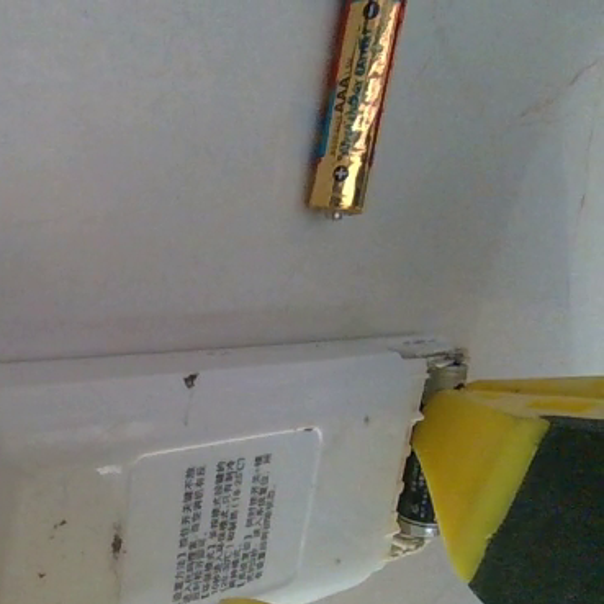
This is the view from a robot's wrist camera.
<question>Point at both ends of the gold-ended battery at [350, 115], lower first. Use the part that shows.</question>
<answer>[334, 217] and [369, 0]</answer>
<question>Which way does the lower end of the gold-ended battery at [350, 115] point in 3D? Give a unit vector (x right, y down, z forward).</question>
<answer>x=-0.13, y=0.99, z=0.04</answer>
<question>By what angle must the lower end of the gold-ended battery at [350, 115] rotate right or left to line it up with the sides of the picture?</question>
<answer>Turn it right by 9°</answer>
